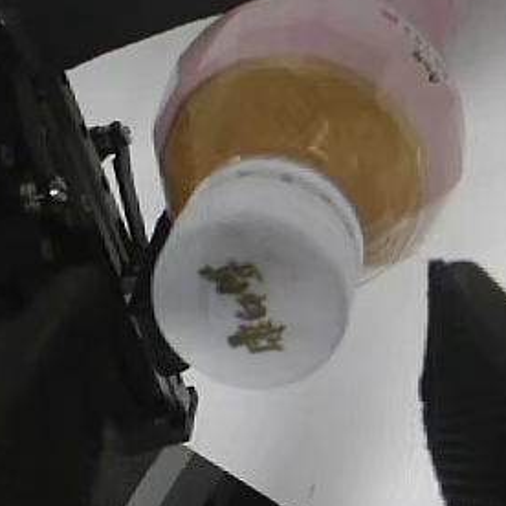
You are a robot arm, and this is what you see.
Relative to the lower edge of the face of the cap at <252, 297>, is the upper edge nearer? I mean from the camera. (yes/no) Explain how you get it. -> Normal (right, down, forward): x=-0.22, y=0.37, z=-0.91
Result: Yes
